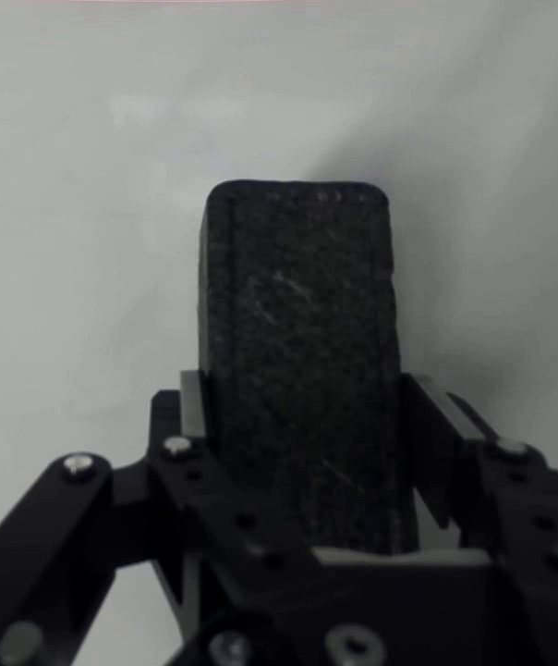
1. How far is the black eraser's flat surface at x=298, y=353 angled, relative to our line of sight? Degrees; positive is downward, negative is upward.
-15
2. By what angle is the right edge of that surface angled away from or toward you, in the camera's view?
14° away from me
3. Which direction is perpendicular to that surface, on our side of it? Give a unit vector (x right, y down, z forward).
(0.20, -0.28, -0.94)
